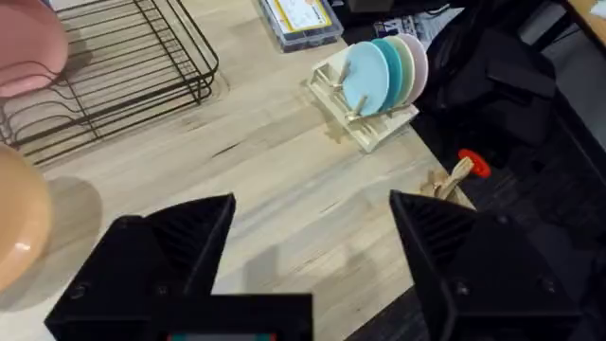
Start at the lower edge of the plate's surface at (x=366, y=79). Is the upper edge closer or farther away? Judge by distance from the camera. Closer.
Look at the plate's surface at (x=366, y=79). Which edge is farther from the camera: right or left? Left.
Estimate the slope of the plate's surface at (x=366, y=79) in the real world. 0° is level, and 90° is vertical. 82°.
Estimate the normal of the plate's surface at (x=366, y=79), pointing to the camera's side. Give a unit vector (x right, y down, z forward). x=-0.87, y=0.23, z=-0.44
